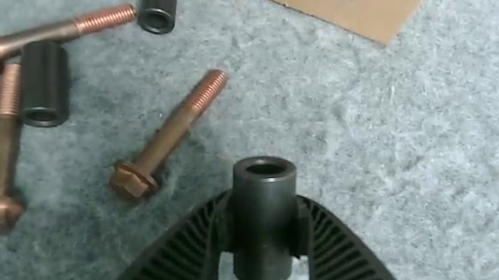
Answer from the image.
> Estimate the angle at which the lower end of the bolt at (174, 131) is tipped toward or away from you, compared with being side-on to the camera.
28 degrees toward
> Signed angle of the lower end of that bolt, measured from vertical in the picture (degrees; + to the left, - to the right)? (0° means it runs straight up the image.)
38
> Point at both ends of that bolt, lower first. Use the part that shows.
(122, 197) and (222, 70)
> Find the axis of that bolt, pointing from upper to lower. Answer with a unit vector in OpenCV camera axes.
x=-0.44, y=0.72, z=-0.53
